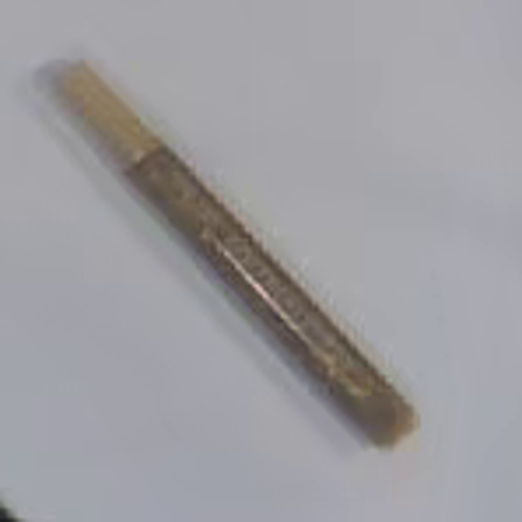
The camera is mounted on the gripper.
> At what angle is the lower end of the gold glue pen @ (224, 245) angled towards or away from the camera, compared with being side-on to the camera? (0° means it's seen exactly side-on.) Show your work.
Ends: lower (402, 439); upper (61, 68)
Axis, upper to lower (right, down, forward): (0.64, 0.76, 0.11)
Result: 5° away
